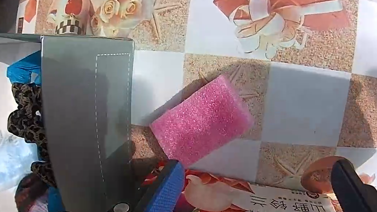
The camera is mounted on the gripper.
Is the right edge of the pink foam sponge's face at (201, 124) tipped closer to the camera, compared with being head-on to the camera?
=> Yes.
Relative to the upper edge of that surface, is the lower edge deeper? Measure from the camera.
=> Yes.
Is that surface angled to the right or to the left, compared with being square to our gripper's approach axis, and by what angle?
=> 0 deg.
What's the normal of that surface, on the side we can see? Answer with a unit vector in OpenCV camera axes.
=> (-0.29, 0.22, -0.93)
